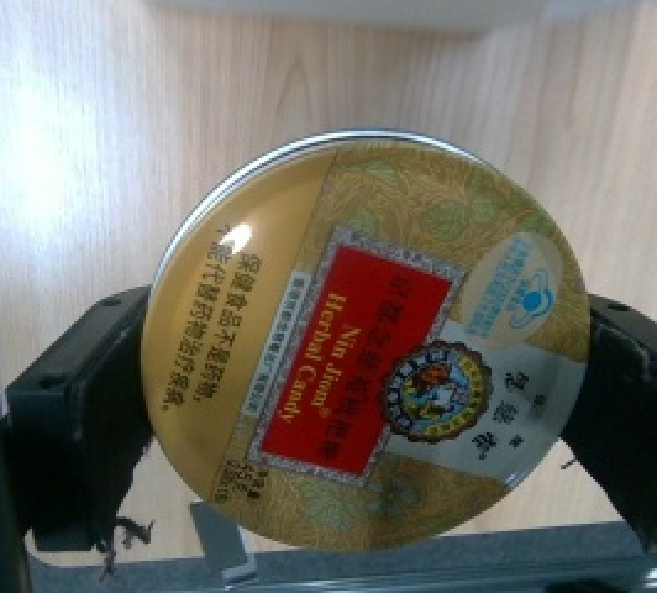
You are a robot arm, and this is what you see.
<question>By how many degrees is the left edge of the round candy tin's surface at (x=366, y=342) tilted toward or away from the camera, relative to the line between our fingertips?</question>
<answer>3° toward</answer>
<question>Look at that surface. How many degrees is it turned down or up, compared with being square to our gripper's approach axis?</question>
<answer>1° down</answer>
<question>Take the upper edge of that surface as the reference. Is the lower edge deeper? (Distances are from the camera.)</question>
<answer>yes</answer>
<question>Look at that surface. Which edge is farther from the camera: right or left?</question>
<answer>right</answer>
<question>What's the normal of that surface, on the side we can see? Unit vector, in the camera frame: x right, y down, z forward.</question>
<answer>x=0.11, y=0.33, z=-0.94</answer>
